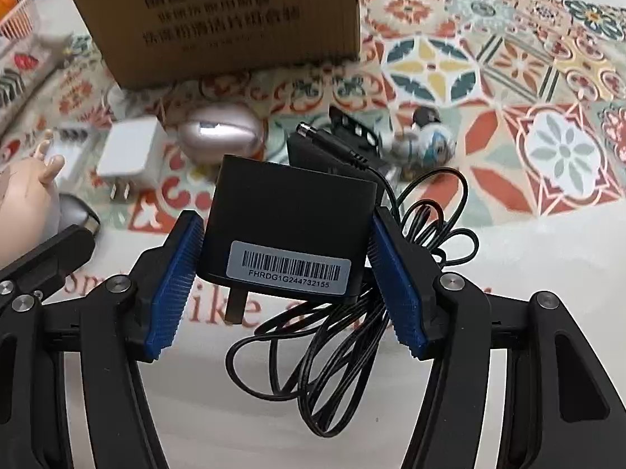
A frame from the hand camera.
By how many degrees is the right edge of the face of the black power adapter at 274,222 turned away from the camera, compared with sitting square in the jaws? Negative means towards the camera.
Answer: -1
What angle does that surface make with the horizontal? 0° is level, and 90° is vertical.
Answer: 16 deg
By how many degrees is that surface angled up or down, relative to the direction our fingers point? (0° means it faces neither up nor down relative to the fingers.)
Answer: Up by 43 deg
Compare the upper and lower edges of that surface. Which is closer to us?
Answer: Lower
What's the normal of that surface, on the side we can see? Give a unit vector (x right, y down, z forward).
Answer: x=0.07, y=-0.17, z=-0.98
